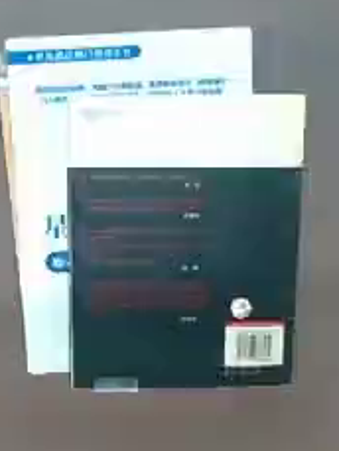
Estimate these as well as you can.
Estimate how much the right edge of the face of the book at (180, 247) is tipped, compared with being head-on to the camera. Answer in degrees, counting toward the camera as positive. -7
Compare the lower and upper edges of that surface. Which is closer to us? Upper.
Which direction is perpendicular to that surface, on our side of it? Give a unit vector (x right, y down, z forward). [0.11, 0.11, -0.99]
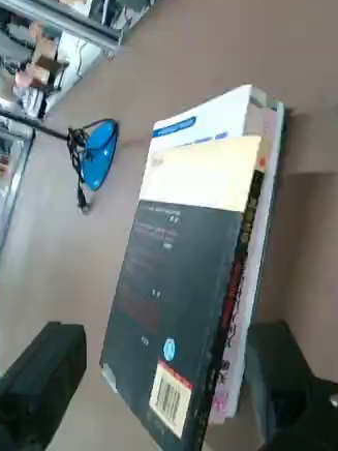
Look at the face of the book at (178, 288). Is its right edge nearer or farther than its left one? Nearer.
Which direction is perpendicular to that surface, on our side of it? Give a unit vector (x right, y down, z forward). [-0.86, -0.21, -0.47]
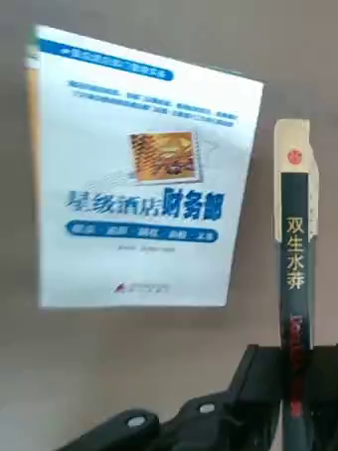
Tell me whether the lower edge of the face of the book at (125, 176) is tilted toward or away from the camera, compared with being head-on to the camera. Away.
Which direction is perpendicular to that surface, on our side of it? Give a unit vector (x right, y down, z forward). [0.08, 0.39, -0.92]
